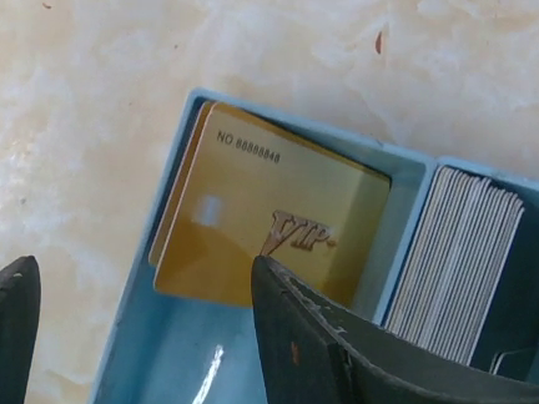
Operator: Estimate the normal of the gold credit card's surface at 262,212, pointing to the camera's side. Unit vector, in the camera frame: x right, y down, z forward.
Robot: x=0.53, y=0.22, z=-0.82
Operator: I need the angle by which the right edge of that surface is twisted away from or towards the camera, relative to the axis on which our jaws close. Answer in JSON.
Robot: {"direction": "away", "degrees": 21}
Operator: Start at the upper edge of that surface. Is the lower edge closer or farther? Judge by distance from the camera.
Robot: farther
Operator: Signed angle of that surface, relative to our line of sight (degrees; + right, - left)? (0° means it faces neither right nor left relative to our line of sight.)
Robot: 33
